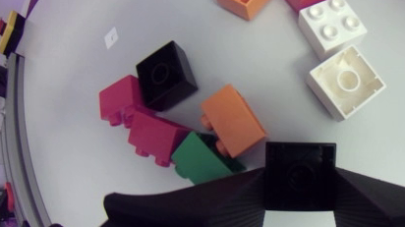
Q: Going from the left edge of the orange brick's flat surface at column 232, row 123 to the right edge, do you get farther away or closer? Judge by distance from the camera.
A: Closer
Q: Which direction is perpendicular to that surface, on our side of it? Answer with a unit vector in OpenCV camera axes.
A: [-0.38, -0.14, -0.91]
